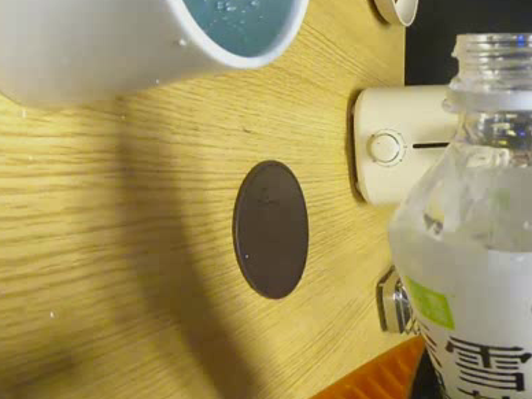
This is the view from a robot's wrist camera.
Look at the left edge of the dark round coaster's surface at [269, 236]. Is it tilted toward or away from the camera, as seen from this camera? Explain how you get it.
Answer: Normal (right, down, forward): x=0.75, y=0.03, z=-0.66
Result: Toward the camera
